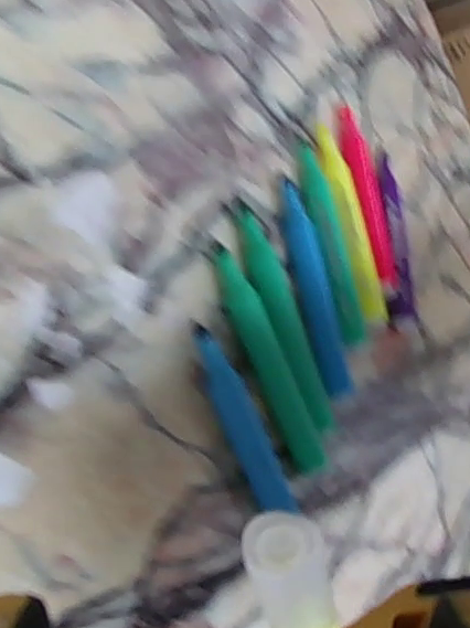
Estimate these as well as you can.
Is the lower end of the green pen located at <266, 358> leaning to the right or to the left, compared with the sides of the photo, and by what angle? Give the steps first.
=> Ends: lower <313, 470>; upper <217, 245>
Result: 23 deg right
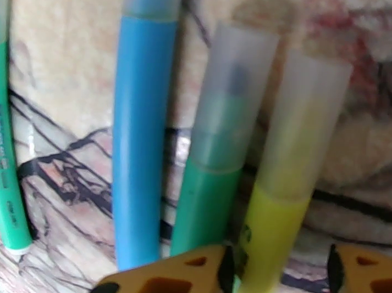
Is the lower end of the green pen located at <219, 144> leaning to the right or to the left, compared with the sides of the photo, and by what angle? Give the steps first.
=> Ends: lower <193, 261>; upper <249, 24>
Result: 13 deg left
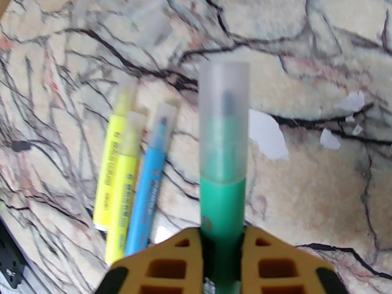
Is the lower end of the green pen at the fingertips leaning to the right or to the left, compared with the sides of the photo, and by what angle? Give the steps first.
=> Ends: lower <221, 293>; upper <225, 62>
Result: 1 deg left
